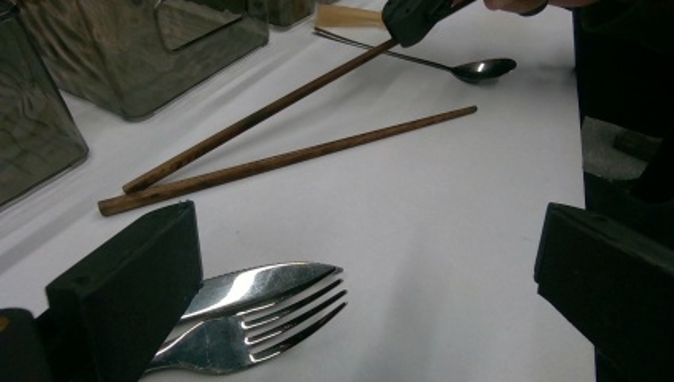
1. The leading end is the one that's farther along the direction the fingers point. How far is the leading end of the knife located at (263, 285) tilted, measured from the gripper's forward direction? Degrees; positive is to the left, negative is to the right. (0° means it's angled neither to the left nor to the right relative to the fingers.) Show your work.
Ends: right (339, 265); left (177, 308)
Axis, left to right (right, down, forward): [0.93, -0.18, 0.33]
Fingers: [0.00, -0.30, 0.95]
Result: -68
